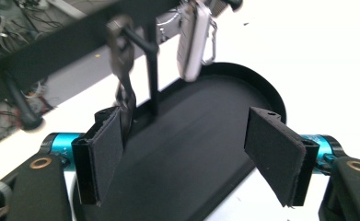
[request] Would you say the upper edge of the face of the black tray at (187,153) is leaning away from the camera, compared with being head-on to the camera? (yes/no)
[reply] Yes.
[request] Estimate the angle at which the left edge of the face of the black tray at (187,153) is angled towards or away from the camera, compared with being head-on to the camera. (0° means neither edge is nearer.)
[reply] 4° towards.
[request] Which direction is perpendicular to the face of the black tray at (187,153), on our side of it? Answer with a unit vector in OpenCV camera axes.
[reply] x=0.04, y=-0.48, z=-0.88
